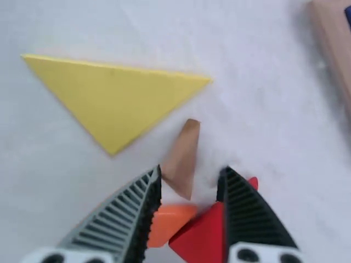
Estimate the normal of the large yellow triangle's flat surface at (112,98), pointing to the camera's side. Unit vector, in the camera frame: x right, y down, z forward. (-0.17, 0.29, -0.94)
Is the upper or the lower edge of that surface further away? the lower edge
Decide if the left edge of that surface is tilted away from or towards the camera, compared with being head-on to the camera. away from the camera
